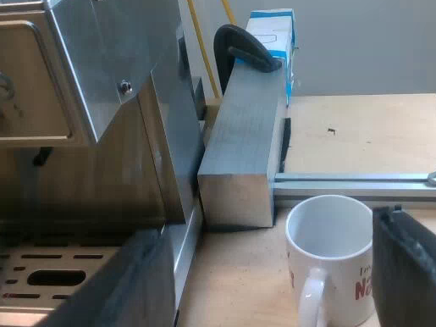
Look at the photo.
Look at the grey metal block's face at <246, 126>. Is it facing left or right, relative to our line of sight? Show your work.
Normal (right, down, forward): [-0.12, -0.80, -0.58]
Result: Left
